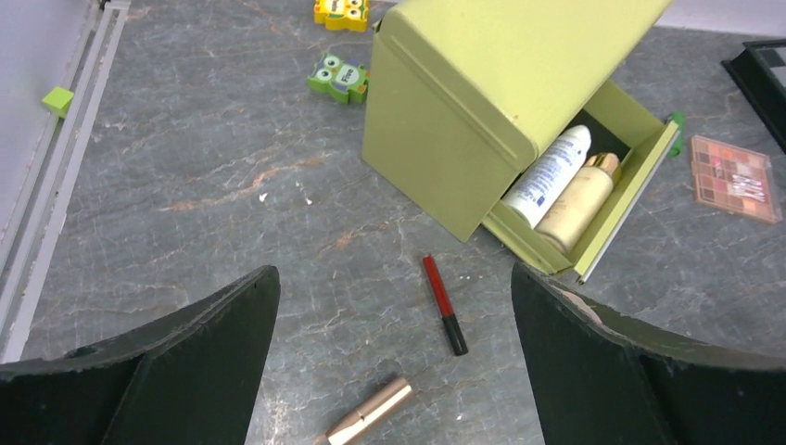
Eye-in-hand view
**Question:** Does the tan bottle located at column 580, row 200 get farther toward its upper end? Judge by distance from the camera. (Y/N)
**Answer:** Y

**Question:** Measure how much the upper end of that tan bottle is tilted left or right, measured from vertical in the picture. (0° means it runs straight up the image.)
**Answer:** Right by 36°.

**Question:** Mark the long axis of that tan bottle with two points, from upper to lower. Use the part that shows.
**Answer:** column 614, row 154 and column 548, row 244

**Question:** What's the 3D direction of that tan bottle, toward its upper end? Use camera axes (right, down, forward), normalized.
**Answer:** (0.65, -0.66, 0.38)

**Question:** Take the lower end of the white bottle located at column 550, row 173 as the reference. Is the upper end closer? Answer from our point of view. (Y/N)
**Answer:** N

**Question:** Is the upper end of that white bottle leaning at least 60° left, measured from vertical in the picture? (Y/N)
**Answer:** N

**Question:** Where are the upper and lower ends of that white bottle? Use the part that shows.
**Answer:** column 588, row 127 and column 516, row 215

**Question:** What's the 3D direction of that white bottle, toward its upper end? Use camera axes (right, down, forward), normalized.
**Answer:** (0.65, -0.65, 0.39)

